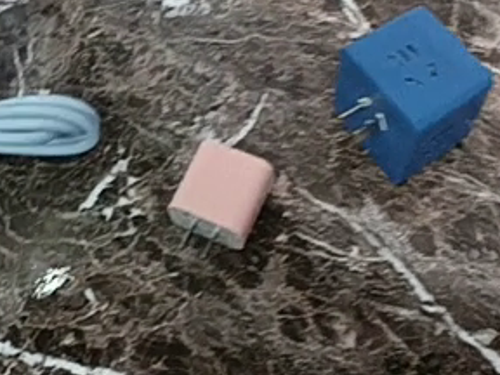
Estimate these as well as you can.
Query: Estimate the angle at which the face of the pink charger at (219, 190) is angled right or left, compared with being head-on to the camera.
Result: left by 5°
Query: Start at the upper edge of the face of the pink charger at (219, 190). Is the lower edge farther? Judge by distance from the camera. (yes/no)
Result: no
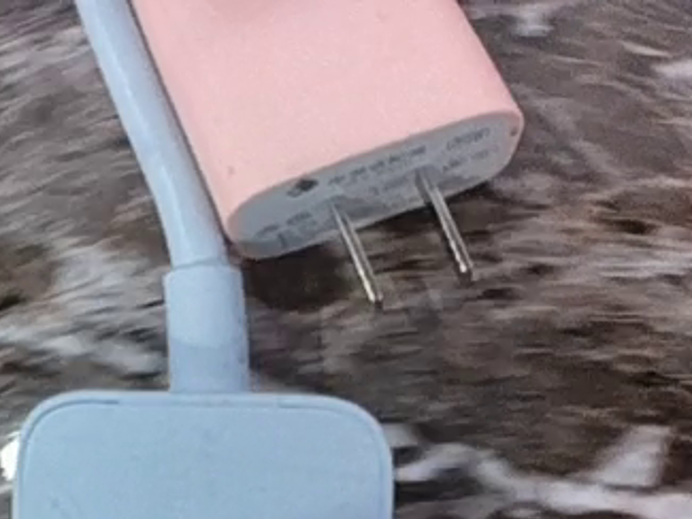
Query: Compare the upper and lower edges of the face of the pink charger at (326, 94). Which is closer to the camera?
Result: lower
